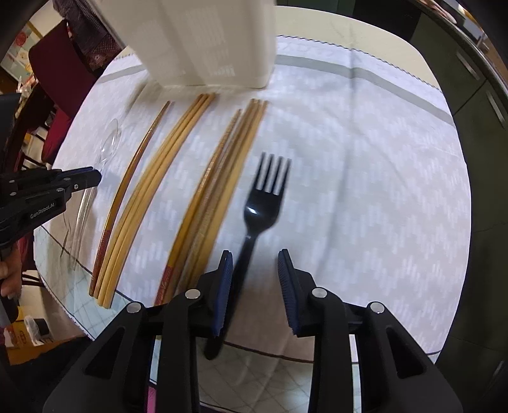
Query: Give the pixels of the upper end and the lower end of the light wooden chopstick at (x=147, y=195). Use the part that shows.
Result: (x=214, y=93) and (x=105, y=307)
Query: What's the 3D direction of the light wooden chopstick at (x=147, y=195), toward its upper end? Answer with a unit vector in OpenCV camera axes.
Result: [0.46, -0.88, 0.13]
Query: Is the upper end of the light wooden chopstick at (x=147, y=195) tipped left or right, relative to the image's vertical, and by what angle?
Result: Right by 27°
